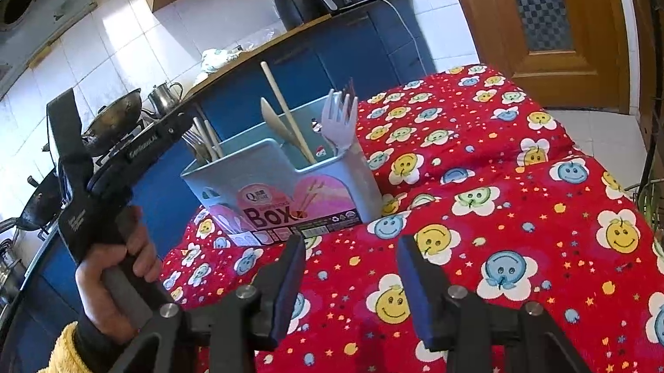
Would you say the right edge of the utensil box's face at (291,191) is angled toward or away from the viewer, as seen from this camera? Toward the viewer
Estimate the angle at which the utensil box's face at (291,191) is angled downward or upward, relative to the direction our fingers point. 19° downward
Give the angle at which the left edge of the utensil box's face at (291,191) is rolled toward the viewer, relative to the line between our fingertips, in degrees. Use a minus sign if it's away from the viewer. -4
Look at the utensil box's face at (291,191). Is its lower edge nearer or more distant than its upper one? More distant
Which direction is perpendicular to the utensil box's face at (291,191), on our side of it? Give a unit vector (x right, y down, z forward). [-0.13, 0.59, -0.79]
